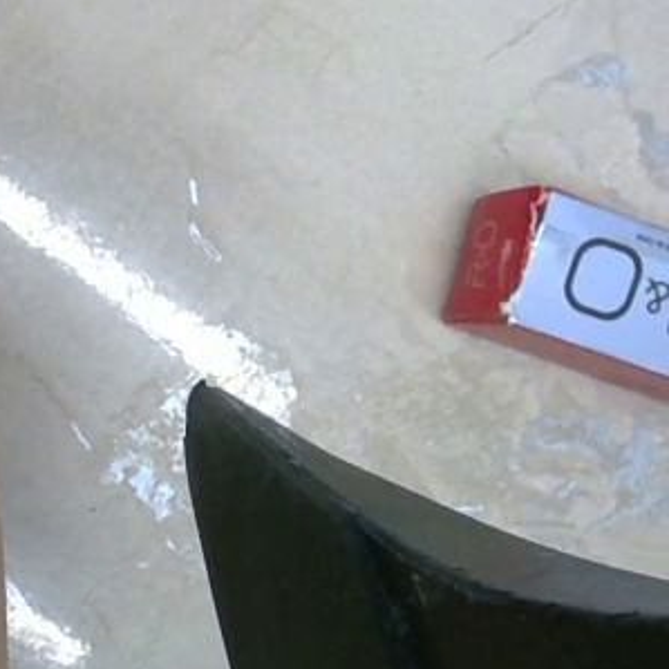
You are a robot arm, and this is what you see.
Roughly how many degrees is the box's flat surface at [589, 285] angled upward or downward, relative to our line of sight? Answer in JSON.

{"direction": "down", "degrees": 2}

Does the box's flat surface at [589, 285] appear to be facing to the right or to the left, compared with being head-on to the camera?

right

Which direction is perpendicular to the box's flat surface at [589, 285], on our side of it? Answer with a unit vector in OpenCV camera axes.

x=0.38, y=0.07, z=-0.92

